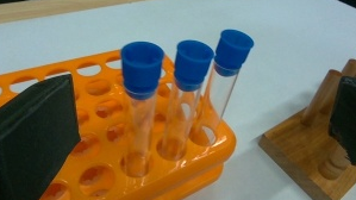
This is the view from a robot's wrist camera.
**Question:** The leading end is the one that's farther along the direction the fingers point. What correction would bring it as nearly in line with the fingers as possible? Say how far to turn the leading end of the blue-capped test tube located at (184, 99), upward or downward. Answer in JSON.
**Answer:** {"turn": "up", "degrees": 66}

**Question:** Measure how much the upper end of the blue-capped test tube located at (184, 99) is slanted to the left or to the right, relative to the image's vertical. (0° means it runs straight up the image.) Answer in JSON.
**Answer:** {"direction": "right", "degrees": 12}

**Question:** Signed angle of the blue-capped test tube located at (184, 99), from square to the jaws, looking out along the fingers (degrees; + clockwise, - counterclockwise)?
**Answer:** 8

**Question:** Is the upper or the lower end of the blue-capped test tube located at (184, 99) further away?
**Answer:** The lower end

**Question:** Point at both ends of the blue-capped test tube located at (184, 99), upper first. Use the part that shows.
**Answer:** (197, 41) and (171, 160)

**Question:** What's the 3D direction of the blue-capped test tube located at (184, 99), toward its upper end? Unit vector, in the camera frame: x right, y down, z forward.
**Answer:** (0.13, -0.68, -0.72)

